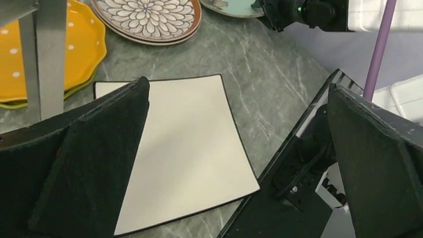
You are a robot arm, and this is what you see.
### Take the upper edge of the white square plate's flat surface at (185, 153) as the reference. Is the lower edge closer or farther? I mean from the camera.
closer

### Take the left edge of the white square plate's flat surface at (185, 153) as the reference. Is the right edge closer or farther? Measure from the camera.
farther

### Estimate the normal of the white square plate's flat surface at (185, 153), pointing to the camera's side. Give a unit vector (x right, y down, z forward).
x=0.34, y=-0.45, z=-0.82

